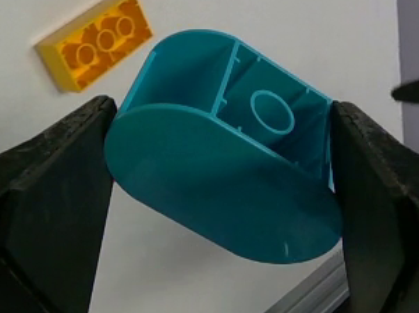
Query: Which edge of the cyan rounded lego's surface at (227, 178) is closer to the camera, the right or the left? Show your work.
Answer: Normal (right, down, forward): x=-0.18, y=0.70, z=-0.70
Result: Right.
